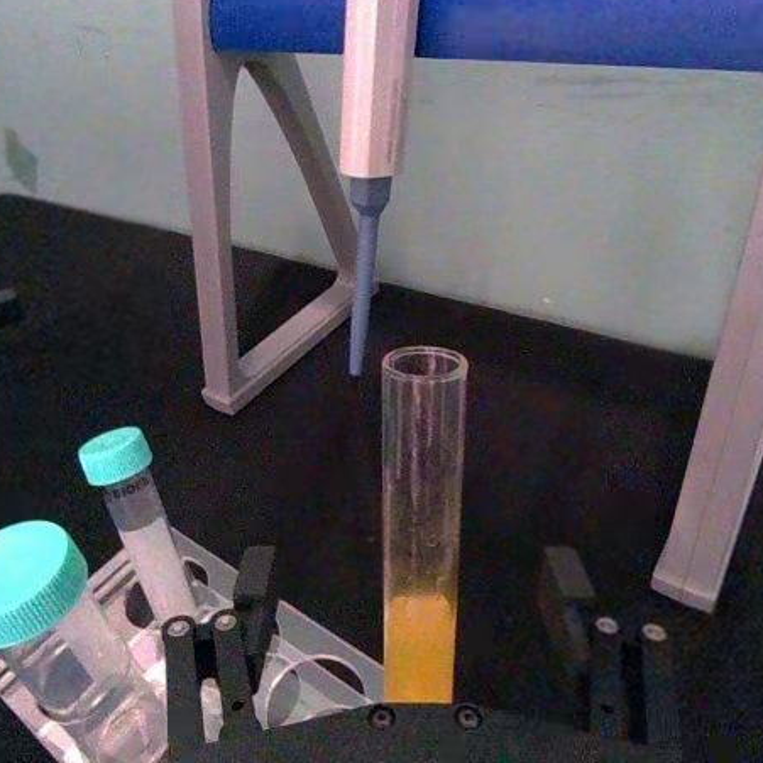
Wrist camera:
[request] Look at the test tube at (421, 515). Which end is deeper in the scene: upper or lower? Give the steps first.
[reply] Ends: lower (418, 702); upper (424, 347)
Axis, upper to lower (right, down, forward): x=0.01, y=0.91, z=0.42
Result: Lower.
